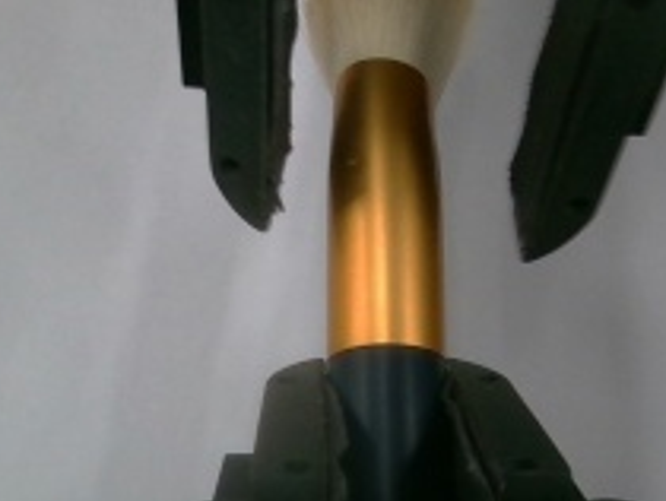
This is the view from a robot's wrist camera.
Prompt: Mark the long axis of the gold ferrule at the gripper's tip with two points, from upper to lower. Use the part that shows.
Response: x=381, y=60 and x=390, y=352

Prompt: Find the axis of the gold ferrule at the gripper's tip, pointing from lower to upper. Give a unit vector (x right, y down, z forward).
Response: (-0.01, -0.89, 0.45)

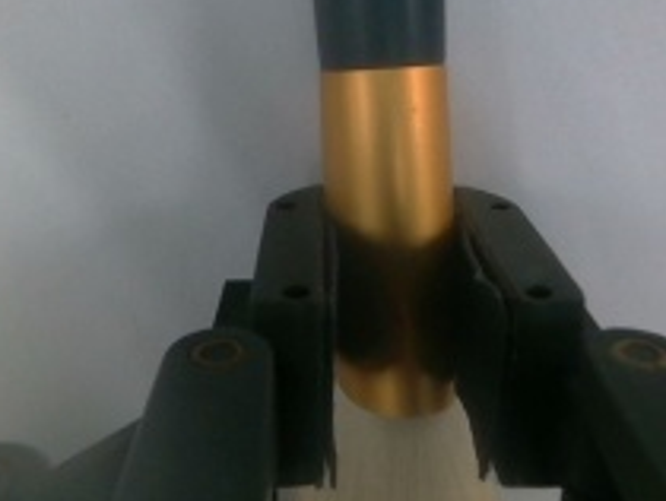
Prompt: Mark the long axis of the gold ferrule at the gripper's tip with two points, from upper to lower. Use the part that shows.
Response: x=381, y=68 and x=396, y=417

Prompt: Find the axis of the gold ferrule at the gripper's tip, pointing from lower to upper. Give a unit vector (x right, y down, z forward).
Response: (-0.05, -0.98, -0.21)

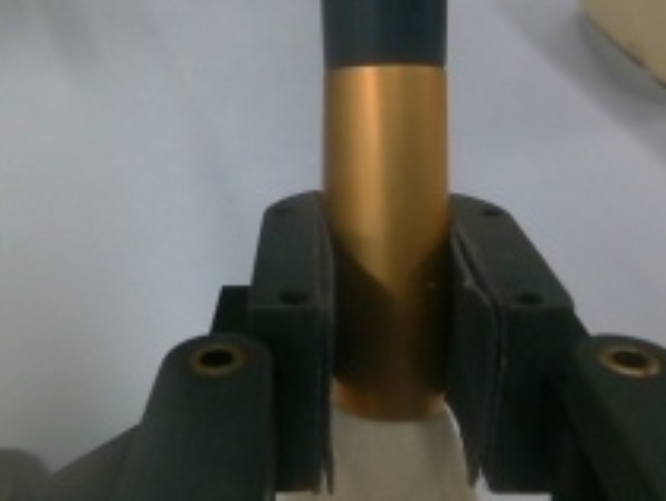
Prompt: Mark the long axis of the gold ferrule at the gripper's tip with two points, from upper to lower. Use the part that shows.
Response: x=385, y=66 and x=392, y=417

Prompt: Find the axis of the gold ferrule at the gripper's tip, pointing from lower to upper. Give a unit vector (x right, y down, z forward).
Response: (-0.04, -0.95, -0.30)

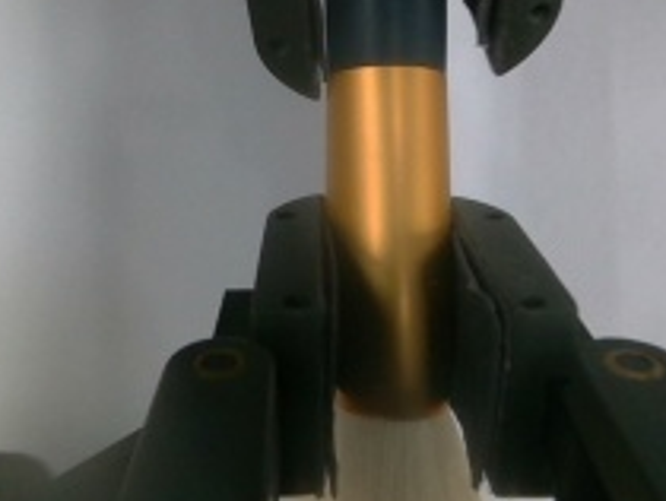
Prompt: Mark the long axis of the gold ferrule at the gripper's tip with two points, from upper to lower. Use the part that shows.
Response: x=385, y=66 and x=397, y=417

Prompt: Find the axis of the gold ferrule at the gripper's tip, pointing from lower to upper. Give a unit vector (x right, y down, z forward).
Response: (-0.03, -1.00, 0.01)

